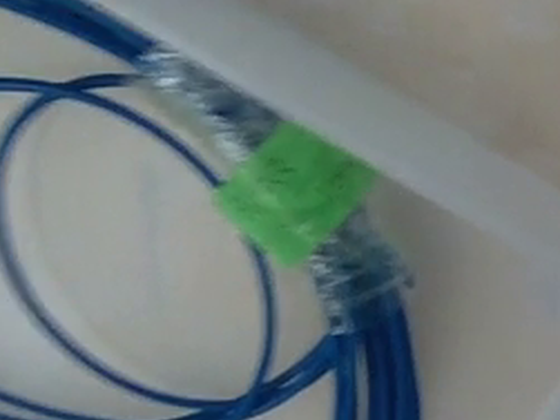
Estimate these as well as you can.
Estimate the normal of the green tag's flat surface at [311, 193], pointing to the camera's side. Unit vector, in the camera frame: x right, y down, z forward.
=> x=0.01, y=0.00, z=-1.00
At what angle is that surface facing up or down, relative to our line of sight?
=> Up by 1 degree
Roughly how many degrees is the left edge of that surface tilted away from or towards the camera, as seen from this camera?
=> Towards the camera by 2 degrees
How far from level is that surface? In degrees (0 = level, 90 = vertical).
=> 15 degrees
